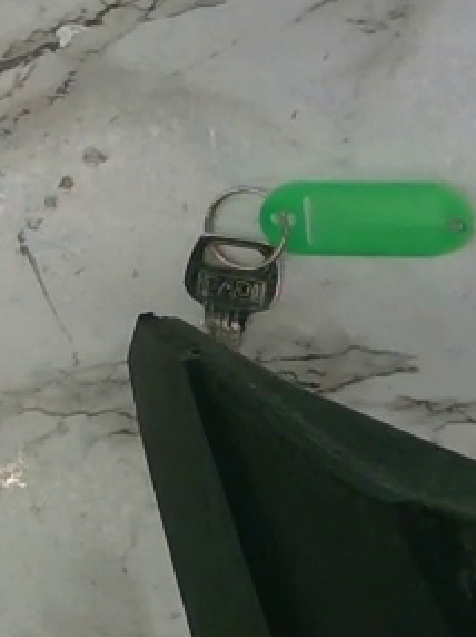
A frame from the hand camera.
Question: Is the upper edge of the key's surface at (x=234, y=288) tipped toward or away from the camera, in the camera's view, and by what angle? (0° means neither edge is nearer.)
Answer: 8° toward

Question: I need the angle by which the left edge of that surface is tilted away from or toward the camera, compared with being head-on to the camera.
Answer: 6° away

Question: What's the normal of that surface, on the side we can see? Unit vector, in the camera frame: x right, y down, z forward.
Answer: x=-0.11, y=0.16, z=-0.98

